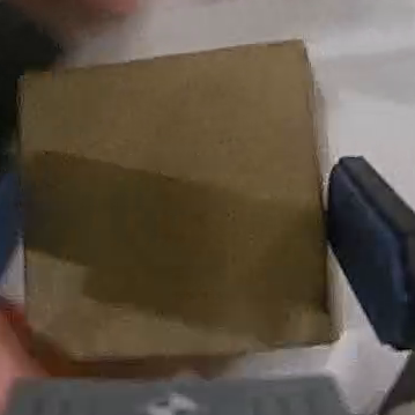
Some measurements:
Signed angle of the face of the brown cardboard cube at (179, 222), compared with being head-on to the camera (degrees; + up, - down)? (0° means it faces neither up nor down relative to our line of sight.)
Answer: 7
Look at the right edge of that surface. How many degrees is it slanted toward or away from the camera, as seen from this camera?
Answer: 6 degrees toward
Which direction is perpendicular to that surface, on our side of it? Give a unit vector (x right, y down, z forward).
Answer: [-0.07, -0.14, -0.99]
